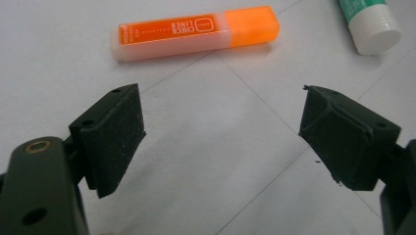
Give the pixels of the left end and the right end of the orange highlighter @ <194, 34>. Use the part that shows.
<110, 46> and <279, 22>
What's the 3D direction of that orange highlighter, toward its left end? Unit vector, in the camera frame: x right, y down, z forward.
[-0.98, 0.18, -0.11]
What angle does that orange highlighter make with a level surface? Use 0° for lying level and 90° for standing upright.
2°
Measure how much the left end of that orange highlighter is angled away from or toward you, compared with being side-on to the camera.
7° toward
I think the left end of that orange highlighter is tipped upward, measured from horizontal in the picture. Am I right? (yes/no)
No
